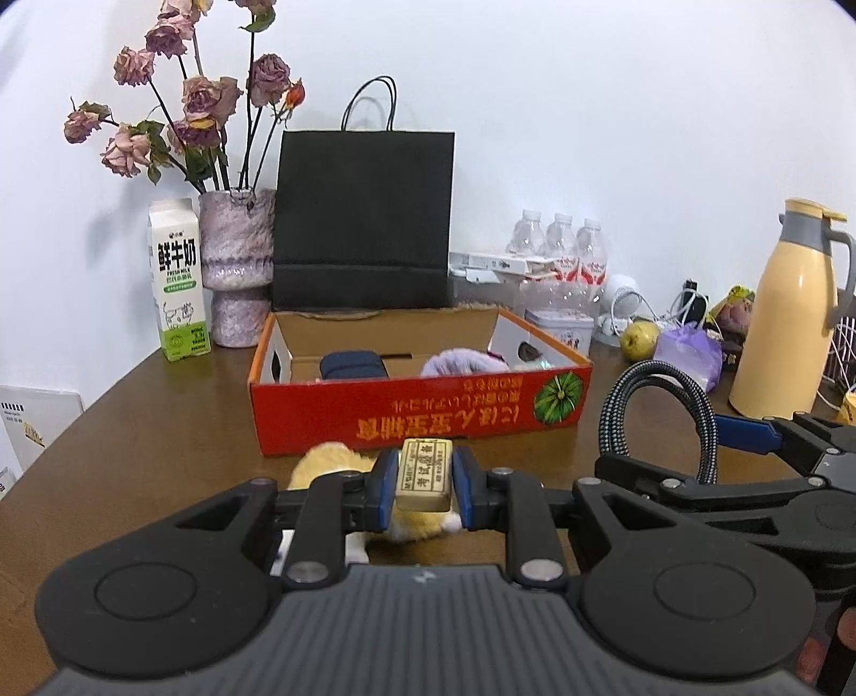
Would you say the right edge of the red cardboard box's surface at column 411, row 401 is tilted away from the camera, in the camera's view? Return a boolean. True
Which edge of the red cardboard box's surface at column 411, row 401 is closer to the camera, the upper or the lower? The upper edge
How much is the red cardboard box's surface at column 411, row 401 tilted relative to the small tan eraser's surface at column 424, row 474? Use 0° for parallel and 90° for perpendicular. 81 degrees
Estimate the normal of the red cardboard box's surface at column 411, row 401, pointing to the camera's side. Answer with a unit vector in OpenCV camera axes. (0.27, 0.38, -0.88)
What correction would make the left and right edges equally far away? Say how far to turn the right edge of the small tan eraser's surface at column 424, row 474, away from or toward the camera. Turn it 2 degrees away from the camera
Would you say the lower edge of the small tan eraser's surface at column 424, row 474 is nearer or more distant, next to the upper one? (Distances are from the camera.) Nearer
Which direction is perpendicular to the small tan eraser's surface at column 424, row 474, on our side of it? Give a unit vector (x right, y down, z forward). (-0.02, -0.84, -0.54)
